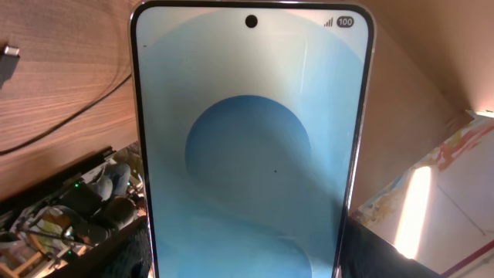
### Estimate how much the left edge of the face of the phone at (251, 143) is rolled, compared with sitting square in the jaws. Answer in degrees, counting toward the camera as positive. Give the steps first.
Normal (right, down, forward): (0.00, 0.28, -0.96)
Line between the fingertips: (1.00, 0.01, 0.00)
Result: 0

